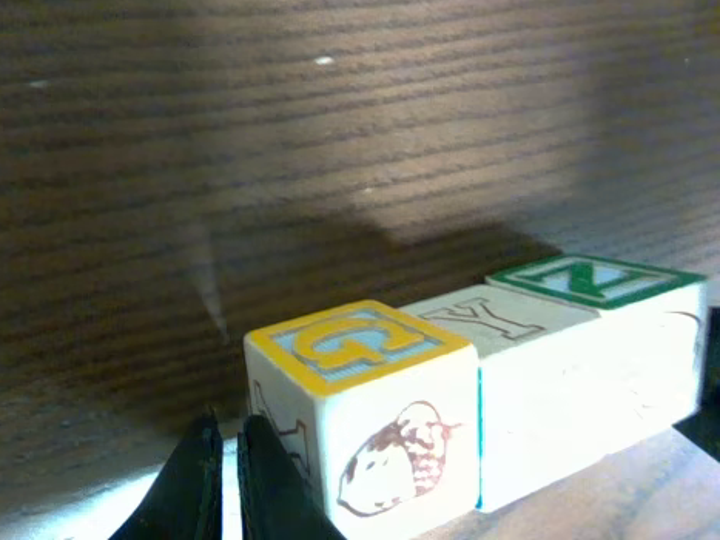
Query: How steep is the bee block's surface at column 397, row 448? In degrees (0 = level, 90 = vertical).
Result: 3°
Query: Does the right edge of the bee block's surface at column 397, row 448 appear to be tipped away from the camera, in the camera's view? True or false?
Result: true
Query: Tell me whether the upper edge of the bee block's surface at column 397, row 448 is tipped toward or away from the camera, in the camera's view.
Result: toward
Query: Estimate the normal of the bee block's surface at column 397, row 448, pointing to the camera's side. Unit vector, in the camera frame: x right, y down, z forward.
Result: [0.54, 0.16, -0.83]
